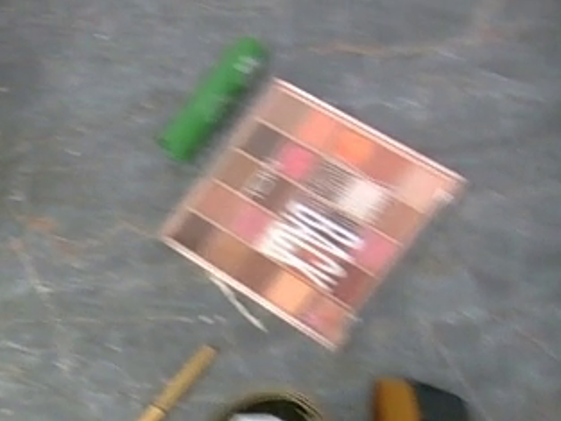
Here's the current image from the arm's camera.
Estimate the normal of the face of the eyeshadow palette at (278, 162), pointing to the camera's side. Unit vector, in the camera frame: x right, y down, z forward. [0.01, -0.39, -0.92]
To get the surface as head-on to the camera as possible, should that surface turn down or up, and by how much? Turn it down by 26°
